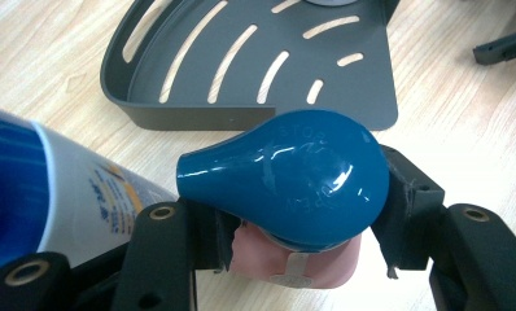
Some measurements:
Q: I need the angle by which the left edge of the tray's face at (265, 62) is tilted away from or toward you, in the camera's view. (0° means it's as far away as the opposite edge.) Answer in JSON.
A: {"direction": "away", "degrees": 2}
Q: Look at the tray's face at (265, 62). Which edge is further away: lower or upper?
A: Upper.
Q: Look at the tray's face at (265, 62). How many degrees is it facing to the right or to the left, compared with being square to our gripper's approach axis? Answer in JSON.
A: {"direction": "none", "degrees": 0}
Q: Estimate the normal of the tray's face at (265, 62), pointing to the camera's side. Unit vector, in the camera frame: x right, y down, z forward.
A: [-0.06, -0.30, -0.95]
